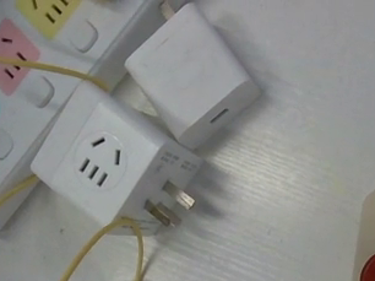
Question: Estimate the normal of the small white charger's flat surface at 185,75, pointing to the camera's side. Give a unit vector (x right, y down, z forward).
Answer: [-0.35, -0.21, -0.91]

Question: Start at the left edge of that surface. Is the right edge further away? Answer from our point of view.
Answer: No

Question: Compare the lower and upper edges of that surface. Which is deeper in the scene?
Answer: Upper

